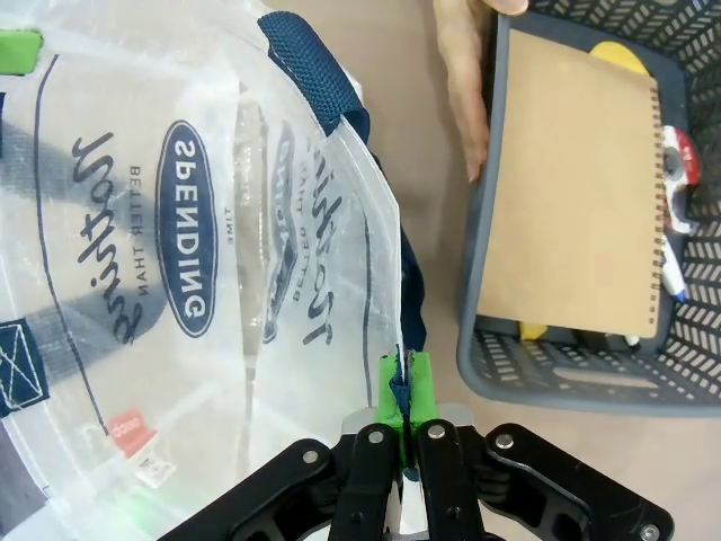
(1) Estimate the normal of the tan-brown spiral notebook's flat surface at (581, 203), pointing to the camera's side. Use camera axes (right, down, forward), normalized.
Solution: [-0.04, 0.02, -1.00]
